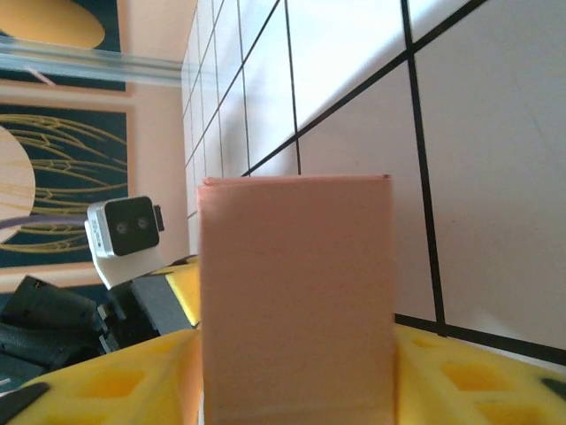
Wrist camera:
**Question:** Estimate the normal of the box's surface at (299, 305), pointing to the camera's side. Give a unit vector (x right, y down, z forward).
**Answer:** (0.02, 0.01, -1.00)

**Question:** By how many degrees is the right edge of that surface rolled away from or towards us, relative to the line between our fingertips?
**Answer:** 2 degrees away.

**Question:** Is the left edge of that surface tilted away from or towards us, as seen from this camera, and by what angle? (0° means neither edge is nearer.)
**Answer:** 4 degrees towards.

